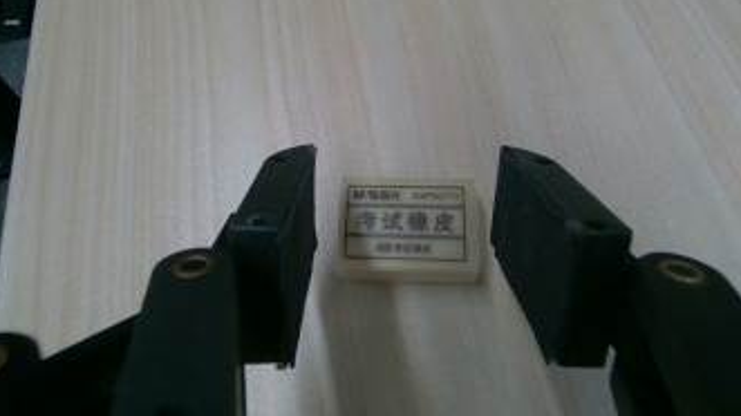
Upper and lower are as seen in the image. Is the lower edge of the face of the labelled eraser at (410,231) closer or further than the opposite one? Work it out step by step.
Normal (right, down, forward): x=-0.08, y=-0.27, z=-0.96
Result: closer
